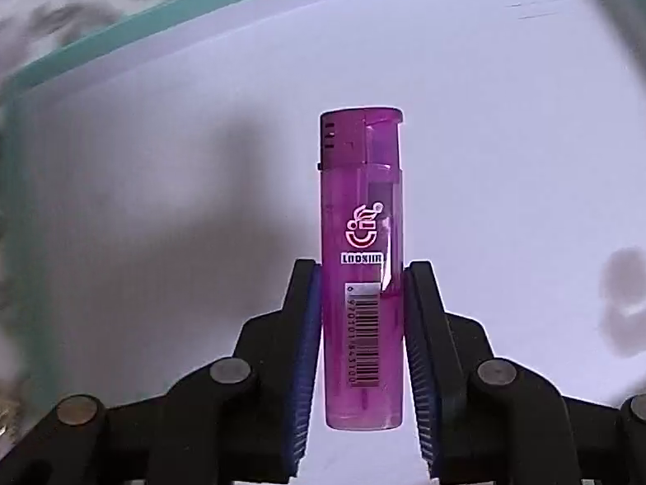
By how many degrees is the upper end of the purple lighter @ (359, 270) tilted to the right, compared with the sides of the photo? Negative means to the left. -2
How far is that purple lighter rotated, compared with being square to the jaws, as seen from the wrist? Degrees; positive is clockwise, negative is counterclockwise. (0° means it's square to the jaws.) -2
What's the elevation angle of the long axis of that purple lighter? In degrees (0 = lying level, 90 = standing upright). 10°
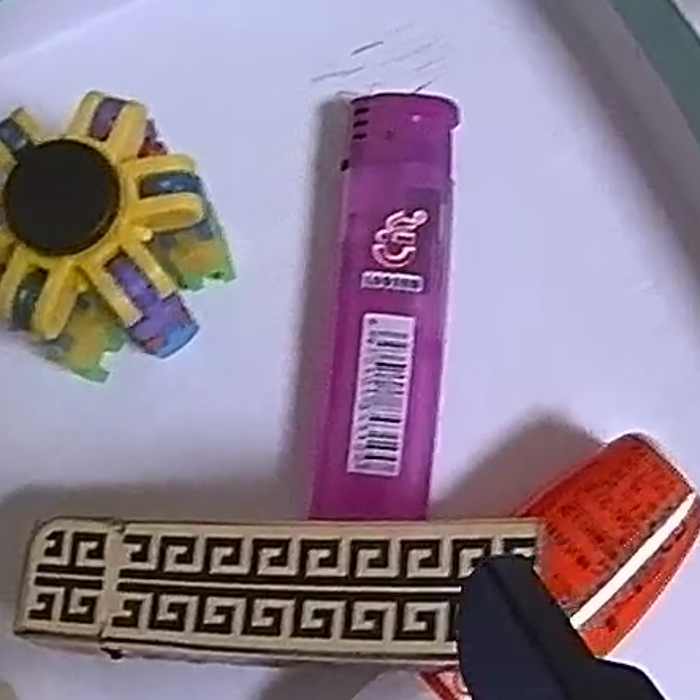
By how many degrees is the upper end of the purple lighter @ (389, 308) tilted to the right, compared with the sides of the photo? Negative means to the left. 4
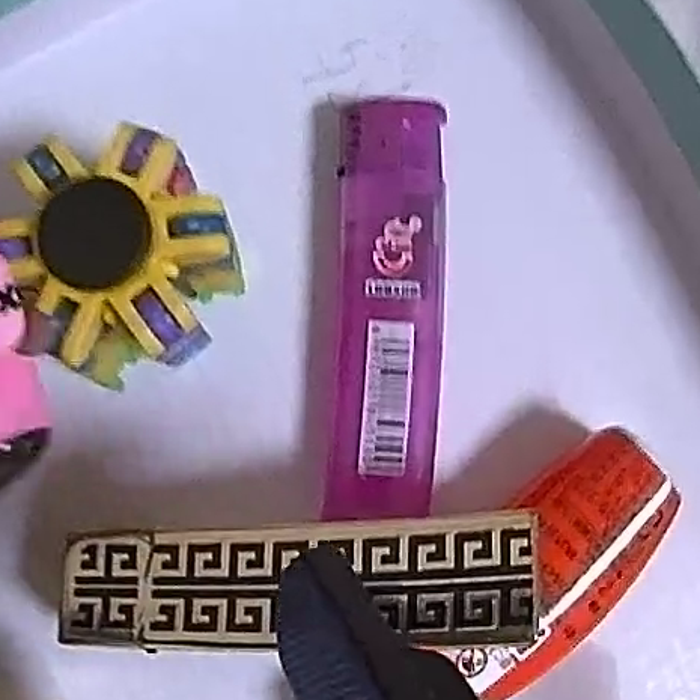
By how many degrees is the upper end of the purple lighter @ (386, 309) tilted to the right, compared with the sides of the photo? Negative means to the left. 1
